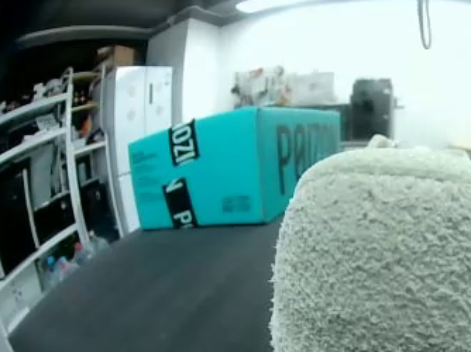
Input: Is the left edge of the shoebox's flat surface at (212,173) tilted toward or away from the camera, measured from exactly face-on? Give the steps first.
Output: Normal (right, down, forward): x=-0.53, y=0.20, z=-0.83
Result: Away from the camera.
